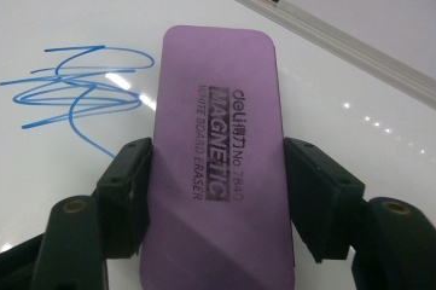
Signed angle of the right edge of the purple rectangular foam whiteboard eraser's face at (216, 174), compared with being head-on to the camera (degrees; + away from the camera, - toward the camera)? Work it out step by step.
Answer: Normal (right, down, forward): (0.09, -0.29, -0.95)
Result: 5
